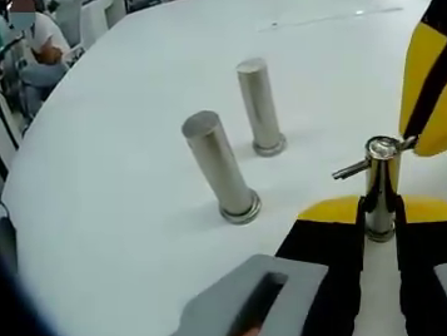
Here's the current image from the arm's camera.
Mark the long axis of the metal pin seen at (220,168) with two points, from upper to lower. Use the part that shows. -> (197,113) and (248,221)
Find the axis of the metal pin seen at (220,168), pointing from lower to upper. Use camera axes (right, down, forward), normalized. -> x=-0.31, y=-0.68, z=-0.67
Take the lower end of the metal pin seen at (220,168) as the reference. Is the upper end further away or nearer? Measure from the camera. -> nearer
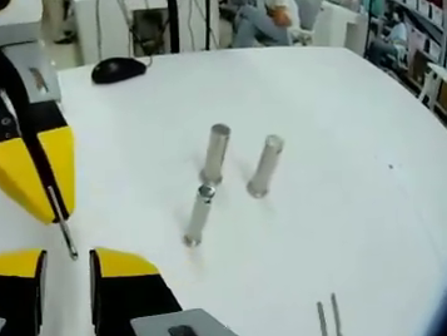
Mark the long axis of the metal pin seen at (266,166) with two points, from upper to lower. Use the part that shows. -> (277,136) and (254,196)
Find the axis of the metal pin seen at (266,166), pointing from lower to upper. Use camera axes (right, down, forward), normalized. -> x=0.21, y=-0.73, z=-0.65
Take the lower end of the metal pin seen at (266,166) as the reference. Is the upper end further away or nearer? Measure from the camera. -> nearer
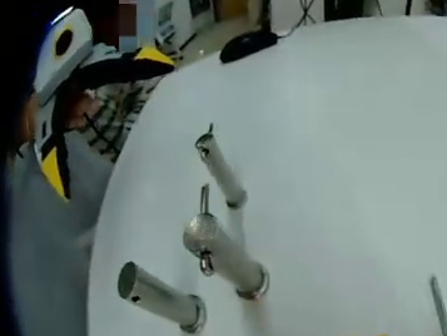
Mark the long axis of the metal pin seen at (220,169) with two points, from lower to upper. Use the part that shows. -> (242,205) and (199,133)
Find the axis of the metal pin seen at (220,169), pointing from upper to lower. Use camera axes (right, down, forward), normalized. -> x=0.44, y=0.66, z=0.60
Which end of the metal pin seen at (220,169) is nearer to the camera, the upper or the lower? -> the upper end
